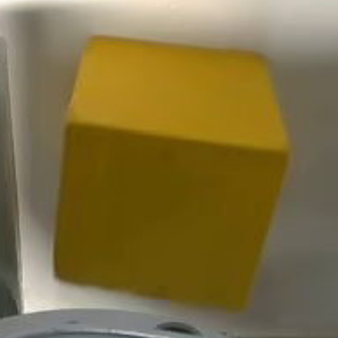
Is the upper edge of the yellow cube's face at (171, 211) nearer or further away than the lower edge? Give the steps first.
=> Normal (right, down, forward): (0.03, 0.47, -0.88)
Result: Nearer.
